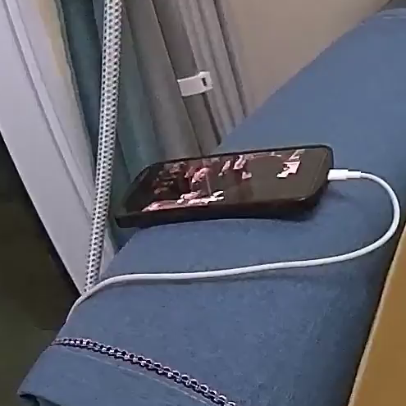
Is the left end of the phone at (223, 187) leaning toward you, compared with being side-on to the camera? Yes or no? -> no
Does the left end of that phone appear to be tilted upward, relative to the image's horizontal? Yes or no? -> no
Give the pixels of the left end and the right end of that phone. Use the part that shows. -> (113, 206) and (334, 174)
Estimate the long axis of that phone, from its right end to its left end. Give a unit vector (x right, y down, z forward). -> [-0.93, 0.11, 0.35]
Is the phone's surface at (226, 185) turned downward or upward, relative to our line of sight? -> upward
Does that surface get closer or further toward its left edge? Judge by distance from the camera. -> further
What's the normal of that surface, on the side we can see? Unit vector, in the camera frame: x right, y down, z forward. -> [-0.29, -0.82, -0.50]
